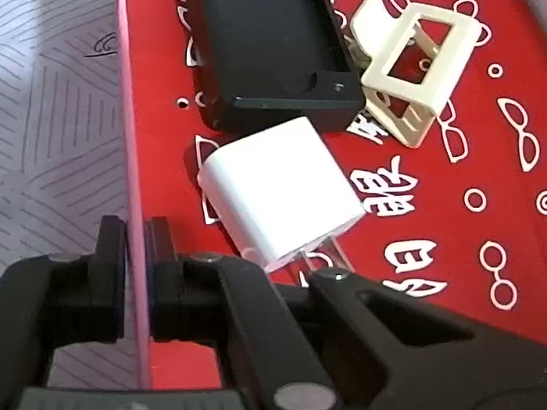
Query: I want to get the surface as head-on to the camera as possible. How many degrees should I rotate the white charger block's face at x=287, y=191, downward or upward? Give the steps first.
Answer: Normal (right, down, forward): [0.19, -0.36, -0.91]
Result: Turn it 23 degrees downward
